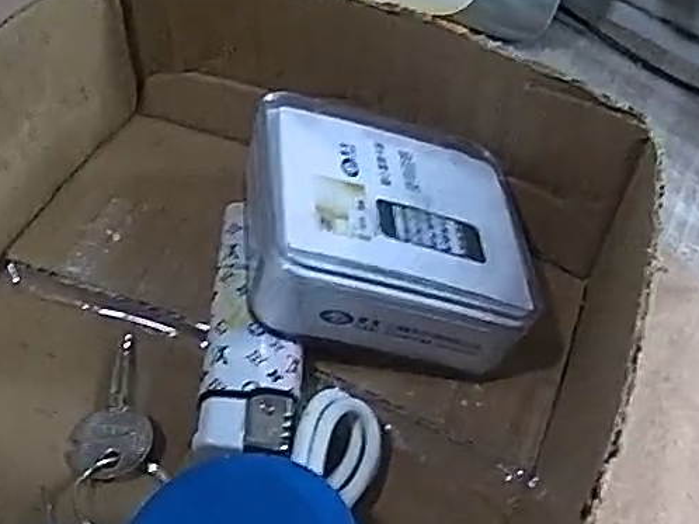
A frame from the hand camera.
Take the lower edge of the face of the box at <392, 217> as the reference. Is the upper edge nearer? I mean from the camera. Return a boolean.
False
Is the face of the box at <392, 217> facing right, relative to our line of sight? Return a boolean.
True
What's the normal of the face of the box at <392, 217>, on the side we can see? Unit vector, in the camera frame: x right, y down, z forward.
x=0.30, y=-0.68, z=-0.67
